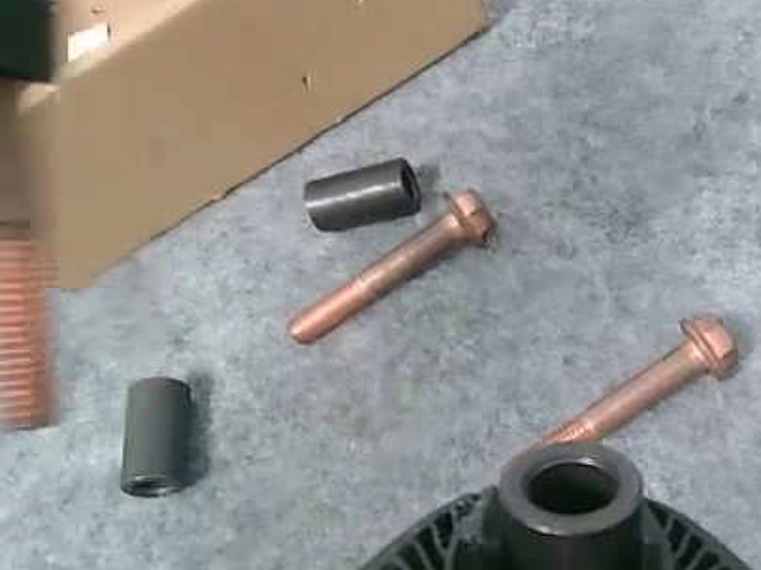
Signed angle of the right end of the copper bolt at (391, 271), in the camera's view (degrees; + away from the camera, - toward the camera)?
-11
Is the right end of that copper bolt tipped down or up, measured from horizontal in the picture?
up
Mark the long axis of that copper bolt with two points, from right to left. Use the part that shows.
(486, 206) and (292, 337)
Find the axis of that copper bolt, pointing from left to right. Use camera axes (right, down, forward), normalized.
(0.80, -0.56, -0.20)
